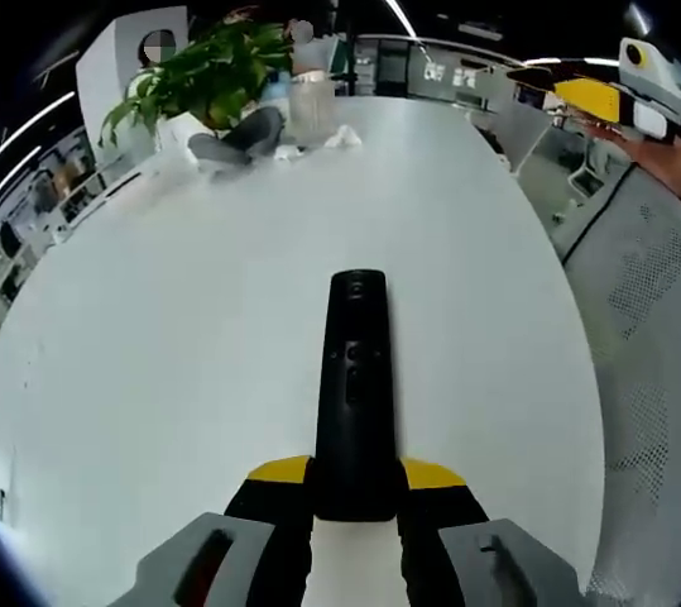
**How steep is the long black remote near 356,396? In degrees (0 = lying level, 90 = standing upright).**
3°

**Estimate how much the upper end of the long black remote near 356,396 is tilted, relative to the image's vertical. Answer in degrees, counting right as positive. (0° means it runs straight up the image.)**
2

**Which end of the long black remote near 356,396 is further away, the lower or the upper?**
the upper end

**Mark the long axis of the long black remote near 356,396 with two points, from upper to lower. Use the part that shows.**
361,270 and 352,521

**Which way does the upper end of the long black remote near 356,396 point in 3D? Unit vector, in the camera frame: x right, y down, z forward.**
[0.07, -0.81, 0.59]

